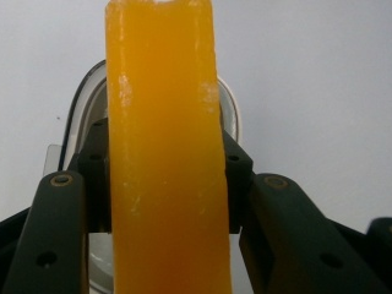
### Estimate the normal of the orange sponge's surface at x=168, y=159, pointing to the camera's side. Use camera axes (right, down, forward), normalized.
x=0.25, y=-0.09, z=-0.96

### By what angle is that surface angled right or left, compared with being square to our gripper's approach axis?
right by 2 deg

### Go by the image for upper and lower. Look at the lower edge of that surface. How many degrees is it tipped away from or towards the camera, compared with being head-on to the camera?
towards by 2 deg

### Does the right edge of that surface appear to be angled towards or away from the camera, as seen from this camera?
away

